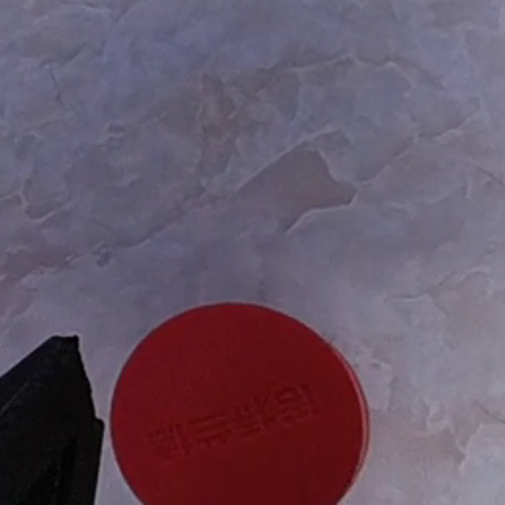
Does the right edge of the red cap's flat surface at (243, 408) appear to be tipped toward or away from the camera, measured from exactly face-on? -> toward the camera
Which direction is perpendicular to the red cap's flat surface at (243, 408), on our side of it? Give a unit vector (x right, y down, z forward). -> [-0.15, -0.25, -0.96]
